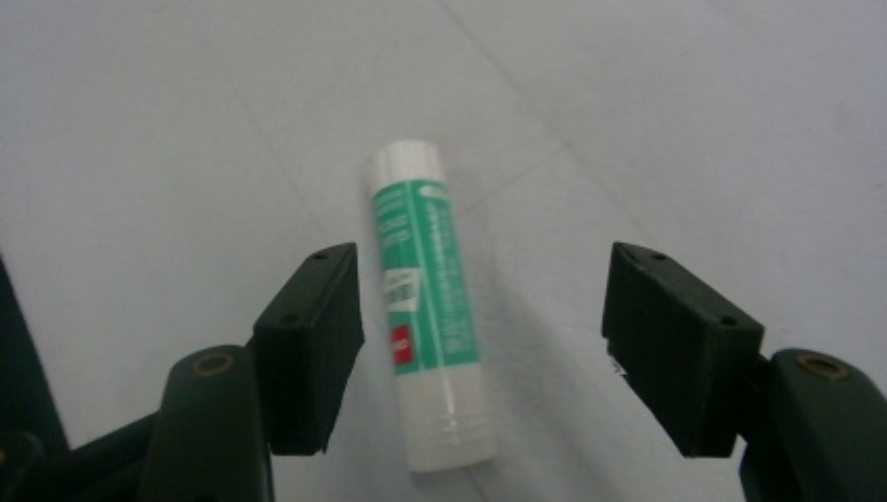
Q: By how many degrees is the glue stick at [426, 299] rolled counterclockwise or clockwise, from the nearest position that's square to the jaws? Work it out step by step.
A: Ends: upper [403, 141]; lower [450, 468]
Axis, lower to upper (right, down, forward): x=-0.15, y=-0.96, z=0.23
Fingers: x=-0.01, y=-0.30, z=0.96
Result: counterclockwise by 10°
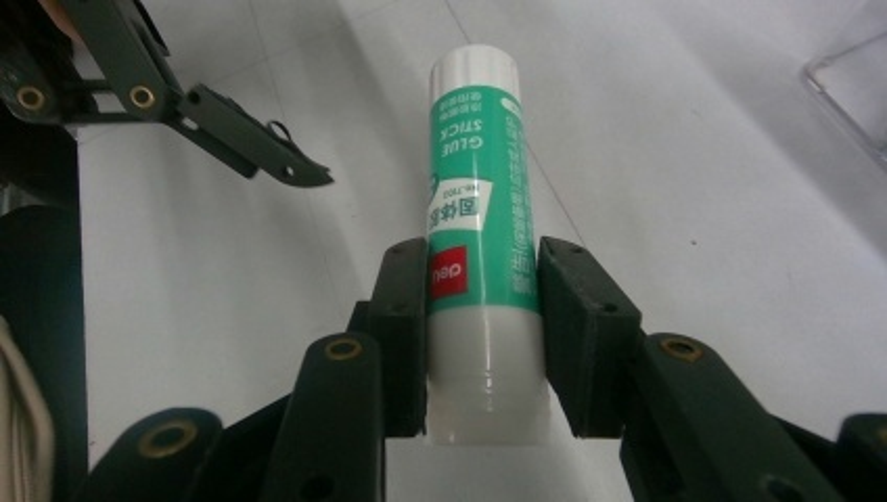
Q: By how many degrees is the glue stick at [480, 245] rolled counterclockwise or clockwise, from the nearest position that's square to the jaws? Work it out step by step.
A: Ends: upper [470, 46]; lower [489, 443]
Axis, lower to upper (right, down, forward): x=-0.02, y=-0.96, z=0.28
Fingers: x=-0.01, y=-0.30, z=0.96
Result: counterclockwise by 2°
